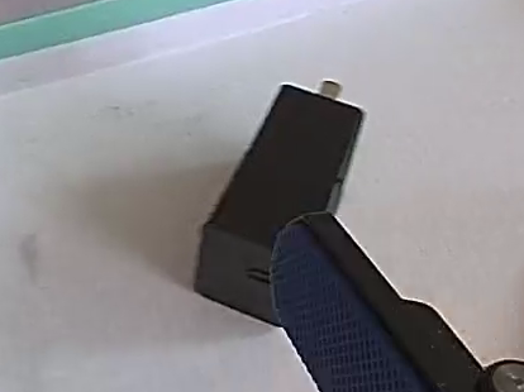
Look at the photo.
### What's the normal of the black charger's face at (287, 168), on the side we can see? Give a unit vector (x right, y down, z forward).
(0.10, -0.53, -0.84)

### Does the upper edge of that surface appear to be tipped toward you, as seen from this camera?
no

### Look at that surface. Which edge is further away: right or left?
the right edge

